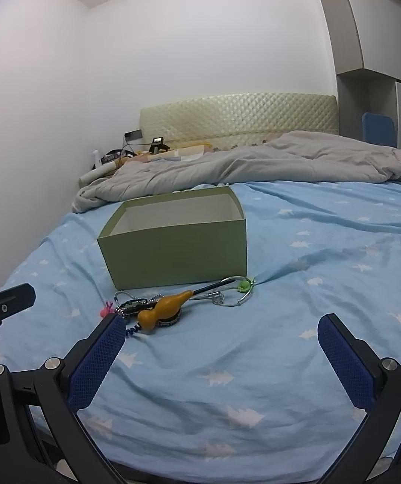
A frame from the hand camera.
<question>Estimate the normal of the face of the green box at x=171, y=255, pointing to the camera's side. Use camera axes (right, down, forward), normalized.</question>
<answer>(0.01, 0.45, -0.89)</answer>
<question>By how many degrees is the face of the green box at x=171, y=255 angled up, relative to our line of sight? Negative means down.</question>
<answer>-30</answer>
